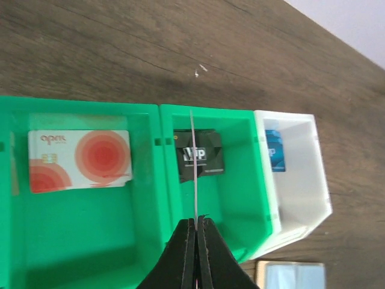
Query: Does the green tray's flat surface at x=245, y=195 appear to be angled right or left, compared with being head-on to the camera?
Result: Left
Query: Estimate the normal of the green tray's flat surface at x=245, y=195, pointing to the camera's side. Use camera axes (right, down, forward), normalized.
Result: (-0.83, 0.04, -0.55)
